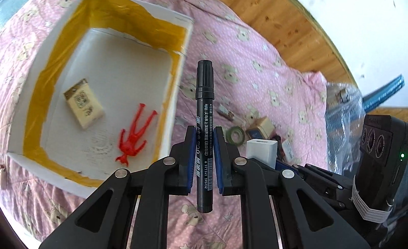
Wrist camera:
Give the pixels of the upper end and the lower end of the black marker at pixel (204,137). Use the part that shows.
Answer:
(205,60) and (203,212)
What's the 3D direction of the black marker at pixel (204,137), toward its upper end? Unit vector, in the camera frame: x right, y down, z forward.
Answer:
(0.01, -1.00, 0.02)
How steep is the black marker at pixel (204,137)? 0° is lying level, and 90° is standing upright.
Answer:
10°.
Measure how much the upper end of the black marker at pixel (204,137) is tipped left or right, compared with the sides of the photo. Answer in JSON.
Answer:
{"direction": "none", "degrees": 0}
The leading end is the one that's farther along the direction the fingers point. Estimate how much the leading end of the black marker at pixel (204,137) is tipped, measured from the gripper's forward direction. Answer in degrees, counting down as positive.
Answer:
-61
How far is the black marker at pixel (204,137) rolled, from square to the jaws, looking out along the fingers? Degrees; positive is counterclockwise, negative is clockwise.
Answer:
0
